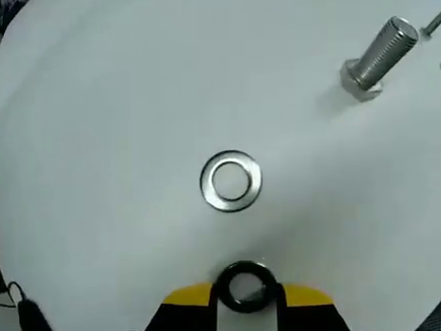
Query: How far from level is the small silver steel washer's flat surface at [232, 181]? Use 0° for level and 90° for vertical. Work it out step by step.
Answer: Normal (right, down, forward): (-0.13, -0.18, -0.98)
Up: (-0.13, -0.17, -0.98)
Result: 1 degree
